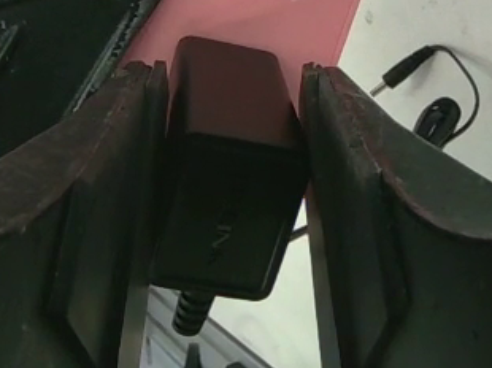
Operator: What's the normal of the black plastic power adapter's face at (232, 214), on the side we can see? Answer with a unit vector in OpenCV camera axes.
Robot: [0.07, 0.52, -0.85]
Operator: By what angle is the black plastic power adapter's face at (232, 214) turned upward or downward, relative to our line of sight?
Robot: 34° down
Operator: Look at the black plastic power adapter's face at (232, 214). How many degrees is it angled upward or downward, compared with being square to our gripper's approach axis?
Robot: 34° up
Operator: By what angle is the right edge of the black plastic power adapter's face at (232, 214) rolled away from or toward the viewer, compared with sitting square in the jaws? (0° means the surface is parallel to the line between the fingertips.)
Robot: 4° away
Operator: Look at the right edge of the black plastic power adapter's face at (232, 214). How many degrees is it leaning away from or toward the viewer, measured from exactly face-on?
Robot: 3° away
